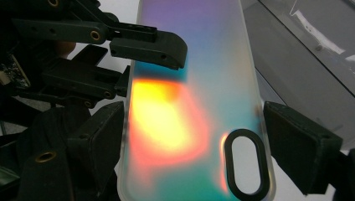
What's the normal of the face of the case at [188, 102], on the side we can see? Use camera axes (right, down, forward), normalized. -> (-0.04, -0.40, -0.92)
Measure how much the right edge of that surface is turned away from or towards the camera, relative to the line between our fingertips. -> towards by 3 deg
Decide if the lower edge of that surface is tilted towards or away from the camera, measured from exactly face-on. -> towards
